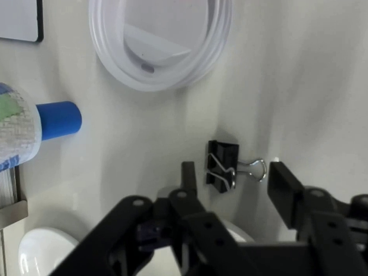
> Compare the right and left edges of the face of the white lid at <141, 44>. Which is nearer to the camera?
right
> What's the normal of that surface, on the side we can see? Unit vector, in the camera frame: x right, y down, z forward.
(-0.33, 0.01, -0.94)
